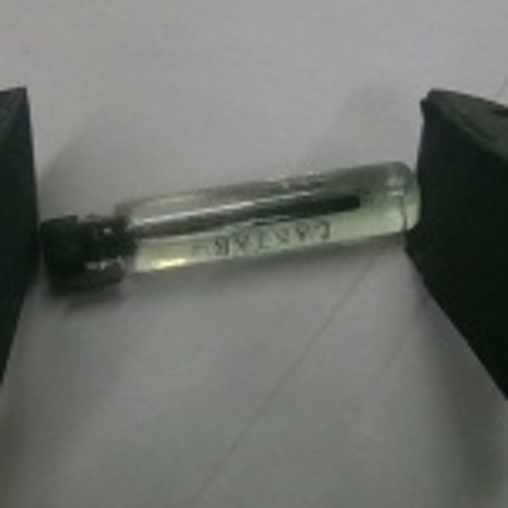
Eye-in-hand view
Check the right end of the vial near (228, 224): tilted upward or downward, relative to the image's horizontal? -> Upward.
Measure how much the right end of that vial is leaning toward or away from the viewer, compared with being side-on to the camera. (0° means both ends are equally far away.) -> Away from the viewer by 7 deg.
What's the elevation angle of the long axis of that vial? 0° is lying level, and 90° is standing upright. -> 2 deg.
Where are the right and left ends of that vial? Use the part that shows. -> (419, 195) and (43, 251)
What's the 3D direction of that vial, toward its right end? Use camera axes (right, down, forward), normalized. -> (0.98, -0.15, 0.14)
